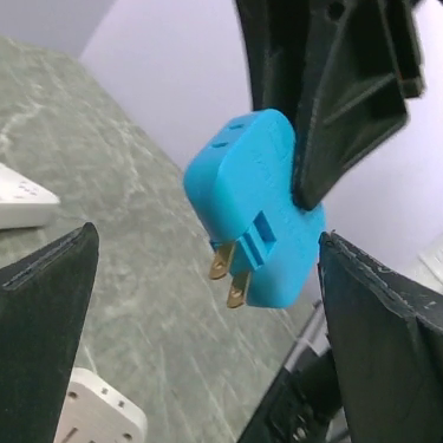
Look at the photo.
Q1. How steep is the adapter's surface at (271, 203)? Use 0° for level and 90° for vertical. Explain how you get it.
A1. Normal (right, down, forward): [0.76, -0.04, -0.65]
Up: [0.63, -0.69, -0.37]
Result: 42°

